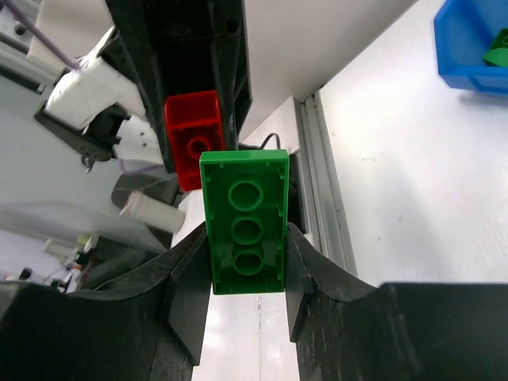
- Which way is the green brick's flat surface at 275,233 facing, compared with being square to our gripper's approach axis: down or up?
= up
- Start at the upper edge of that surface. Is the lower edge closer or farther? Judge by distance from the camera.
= farther
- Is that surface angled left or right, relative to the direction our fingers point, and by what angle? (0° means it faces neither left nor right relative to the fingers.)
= right by 7 degrees
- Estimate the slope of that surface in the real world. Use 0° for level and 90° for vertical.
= 78 degrees
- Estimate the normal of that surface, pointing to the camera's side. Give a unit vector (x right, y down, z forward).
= (0.08, 0.43, -0.90)
